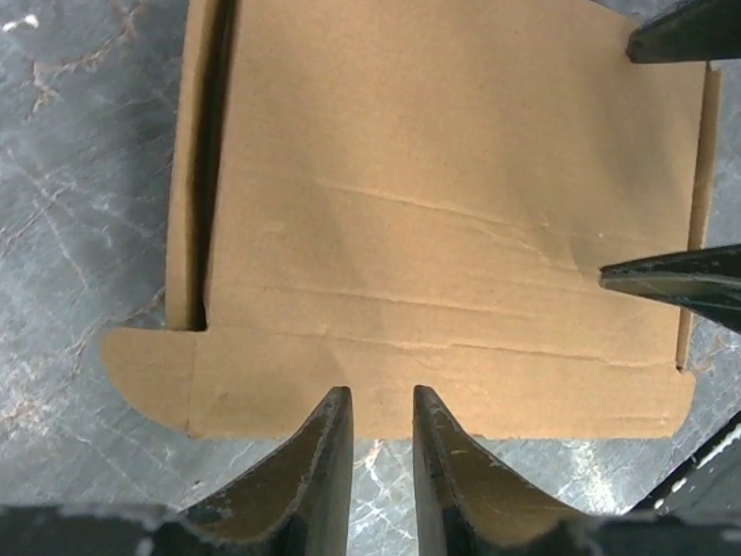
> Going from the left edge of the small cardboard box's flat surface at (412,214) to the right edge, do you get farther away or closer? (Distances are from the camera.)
Farther away
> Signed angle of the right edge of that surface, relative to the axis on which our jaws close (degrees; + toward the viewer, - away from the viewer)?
-26
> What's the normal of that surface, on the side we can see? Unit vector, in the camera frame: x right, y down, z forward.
x=0.41, y=-0.02, z=-0.91
